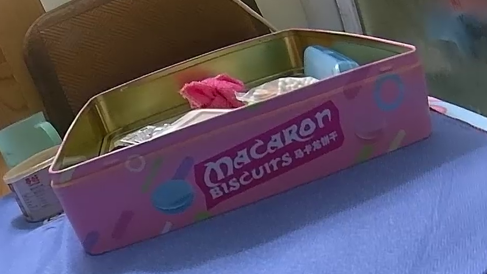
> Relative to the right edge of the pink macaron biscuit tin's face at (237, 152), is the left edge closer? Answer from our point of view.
Yep.
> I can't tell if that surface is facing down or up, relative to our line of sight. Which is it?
Down.
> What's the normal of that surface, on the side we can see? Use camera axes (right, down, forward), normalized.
[0.24, 0.30, -0.92]
